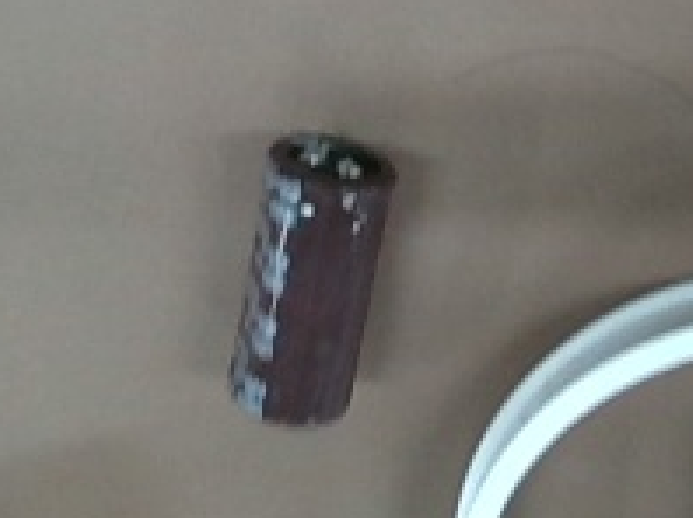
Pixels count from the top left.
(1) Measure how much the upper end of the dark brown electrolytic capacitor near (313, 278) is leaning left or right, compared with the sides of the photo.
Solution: 12° right
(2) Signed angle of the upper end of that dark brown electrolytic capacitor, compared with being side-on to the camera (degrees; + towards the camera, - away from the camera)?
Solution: 21
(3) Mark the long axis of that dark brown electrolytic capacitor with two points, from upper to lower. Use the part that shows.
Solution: (342, 136) and (283, 423)
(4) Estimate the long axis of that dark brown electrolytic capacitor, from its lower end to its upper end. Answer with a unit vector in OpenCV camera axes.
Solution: x=0.19, y=-0.92, z=-0.34
